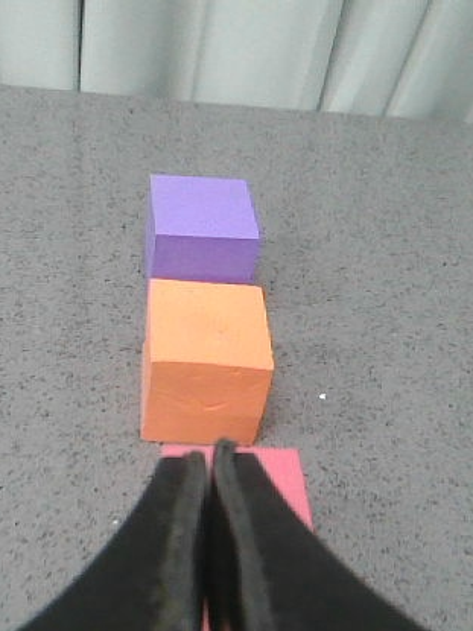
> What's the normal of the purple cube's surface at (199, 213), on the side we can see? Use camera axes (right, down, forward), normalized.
x=0.15, y=-0.72, z=-0.68
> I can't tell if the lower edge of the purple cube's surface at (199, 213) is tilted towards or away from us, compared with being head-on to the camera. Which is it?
towards
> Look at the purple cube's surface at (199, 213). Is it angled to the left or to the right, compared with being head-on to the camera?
right
